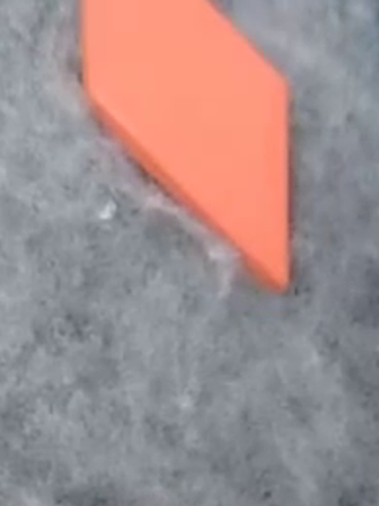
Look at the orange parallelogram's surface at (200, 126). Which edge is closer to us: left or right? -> Left
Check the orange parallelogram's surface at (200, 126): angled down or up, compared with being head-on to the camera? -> Up
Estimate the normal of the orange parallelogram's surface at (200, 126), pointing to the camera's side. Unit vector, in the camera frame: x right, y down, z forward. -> (0.31, -0.16, -0.94)
